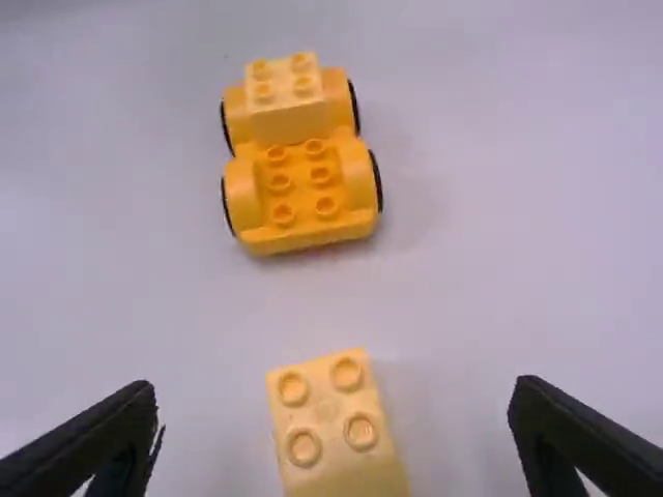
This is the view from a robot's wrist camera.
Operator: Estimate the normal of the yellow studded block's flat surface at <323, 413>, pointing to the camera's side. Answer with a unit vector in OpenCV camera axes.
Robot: [-0.01, -0.56, -0.83]
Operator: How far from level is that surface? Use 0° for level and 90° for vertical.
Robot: 4°
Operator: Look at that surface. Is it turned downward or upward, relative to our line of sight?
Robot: upward
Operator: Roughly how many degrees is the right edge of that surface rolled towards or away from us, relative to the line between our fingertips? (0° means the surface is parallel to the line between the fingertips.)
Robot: 0°
